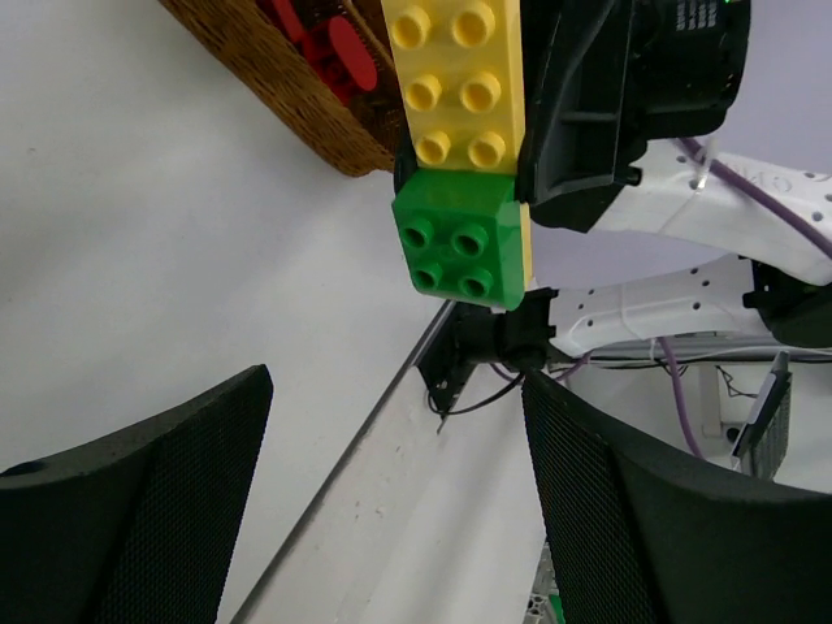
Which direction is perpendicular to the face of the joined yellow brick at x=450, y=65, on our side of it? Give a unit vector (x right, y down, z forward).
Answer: (-0.35, 0.69, -0.63)
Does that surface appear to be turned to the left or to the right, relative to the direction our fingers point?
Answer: left
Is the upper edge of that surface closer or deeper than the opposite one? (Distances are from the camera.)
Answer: closer
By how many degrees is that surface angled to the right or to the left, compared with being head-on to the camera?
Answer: left by 19 degrees
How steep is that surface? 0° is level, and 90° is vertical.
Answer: 89 degrees
